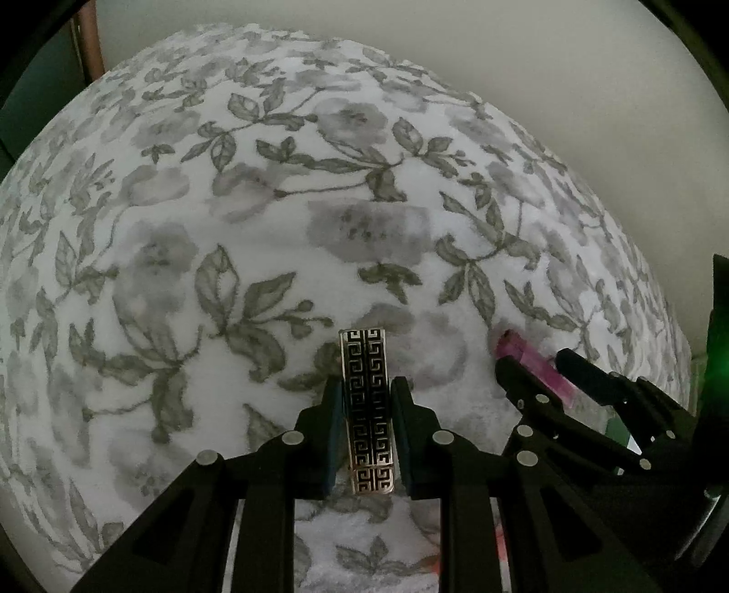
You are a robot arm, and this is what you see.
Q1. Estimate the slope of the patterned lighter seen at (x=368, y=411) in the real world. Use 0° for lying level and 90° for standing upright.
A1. 8°

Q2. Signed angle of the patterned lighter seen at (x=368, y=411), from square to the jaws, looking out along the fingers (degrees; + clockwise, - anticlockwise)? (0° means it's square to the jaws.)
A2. -5

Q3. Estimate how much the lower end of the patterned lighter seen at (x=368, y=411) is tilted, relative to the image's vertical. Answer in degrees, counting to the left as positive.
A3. -4

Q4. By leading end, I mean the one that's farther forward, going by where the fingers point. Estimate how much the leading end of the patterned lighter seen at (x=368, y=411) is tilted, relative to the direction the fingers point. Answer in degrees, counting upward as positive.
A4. 68

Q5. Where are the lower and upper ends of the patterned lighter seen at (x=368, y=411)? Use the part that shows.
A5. (x=374, y=493) and (x=362, y=328)

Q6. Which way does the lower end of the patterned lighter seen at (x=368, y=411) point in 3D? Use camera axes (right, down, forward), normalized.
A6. x=0.07, y=0.98, z=-0.17

